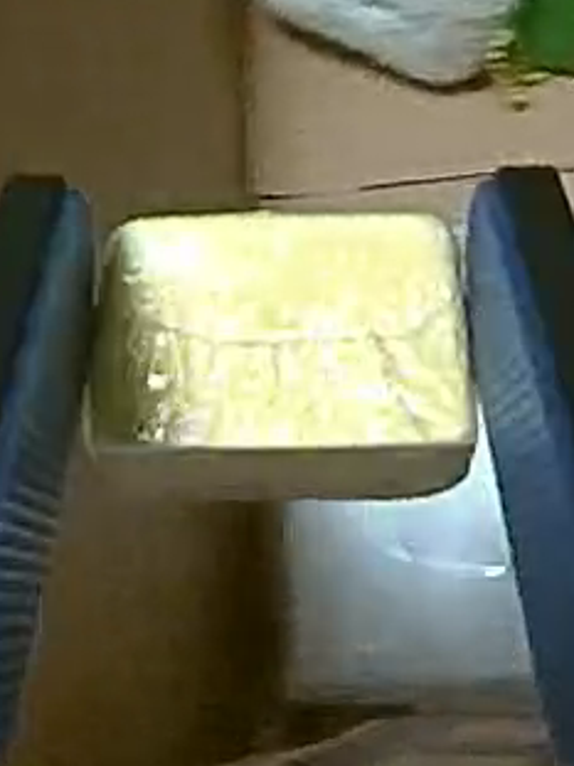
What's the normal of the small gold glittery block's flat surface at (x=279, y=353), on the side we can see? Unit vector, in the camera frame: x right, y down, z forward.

[-0.04, -0.20, -0.98]

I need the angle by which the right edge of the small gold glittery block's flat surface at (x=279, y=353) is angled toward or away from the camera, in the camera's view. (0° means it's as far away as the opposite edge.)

3° toward the camera

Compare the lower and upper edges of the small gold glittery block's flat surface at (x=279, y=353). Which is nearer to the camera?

the lower edge

